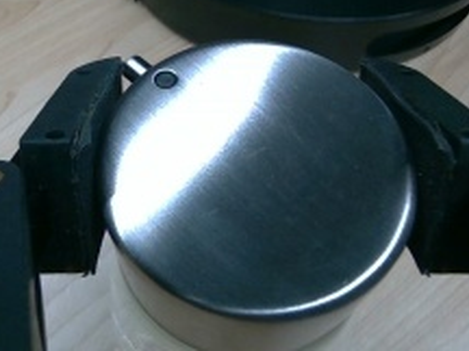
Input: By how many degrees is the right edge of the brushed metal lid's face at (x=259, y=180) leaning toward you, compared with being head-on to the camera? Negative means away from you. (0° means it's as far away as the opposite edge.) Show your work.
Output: Normal (right, down, forward): [0.02, -0.48, -0.88]
Result: -4
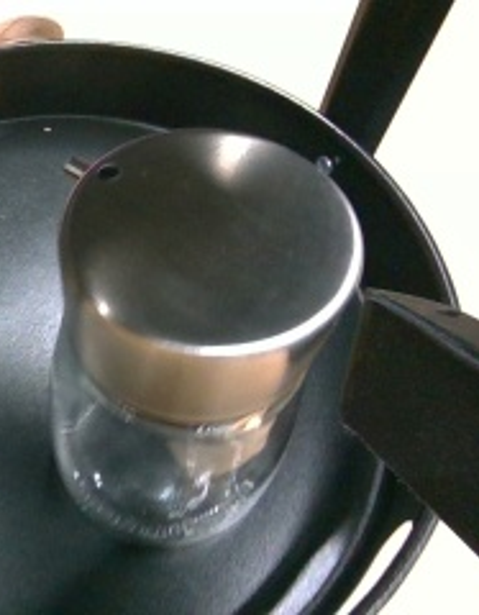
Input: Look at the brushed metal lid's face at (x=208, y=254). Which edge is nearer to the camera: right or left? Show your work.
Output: Normal (right, down, forward): [0.19, -0.55, -0.82]
Result: The left edge.
